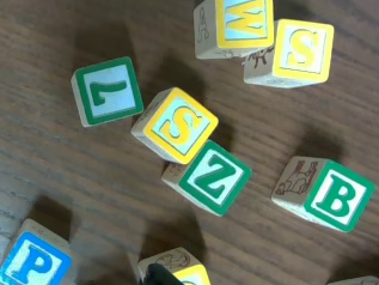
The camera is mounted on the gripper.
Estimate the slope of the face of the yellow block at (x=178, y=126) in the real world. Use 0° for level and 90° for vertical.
0 degrees.
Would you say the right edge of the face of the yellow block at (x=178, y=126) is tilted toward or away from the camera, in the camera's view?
Away.
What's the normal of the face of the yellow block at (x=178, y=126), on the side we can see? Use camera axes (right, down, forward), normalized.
[0.35, 0.02, -0.94]
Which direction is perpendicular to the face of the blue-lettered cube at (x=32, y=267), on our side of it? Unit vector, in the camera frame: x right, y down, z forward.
[0.36, 0.01, -0.93]
